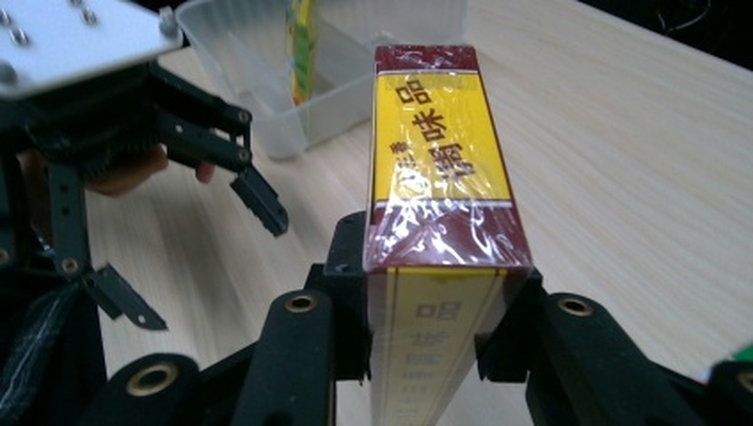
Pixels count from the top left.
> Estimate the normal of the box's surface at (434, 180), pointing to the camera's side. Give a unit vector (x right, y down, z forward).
[0.01, -0.60, -0.80]
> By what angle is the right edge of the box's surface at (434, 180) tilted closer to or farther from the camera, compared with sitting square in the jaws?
0 degrees
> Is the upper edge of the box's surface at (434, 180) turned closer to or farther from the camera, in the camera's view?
Farther
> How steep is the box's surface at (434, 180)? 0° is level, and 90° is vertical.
5 degrees
